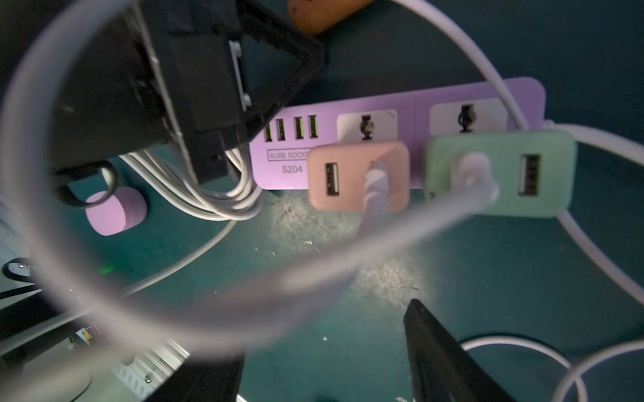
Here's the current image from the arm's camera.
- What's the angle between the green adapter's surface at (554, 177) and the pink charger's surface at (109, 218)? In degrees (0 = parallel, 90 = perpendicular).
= 6 degrees
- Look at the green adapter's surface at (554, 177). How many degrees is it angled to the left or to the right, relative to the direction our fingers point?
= to the left by 19 degrees
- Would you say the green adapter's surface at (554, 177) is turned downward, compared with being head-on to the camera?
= yes
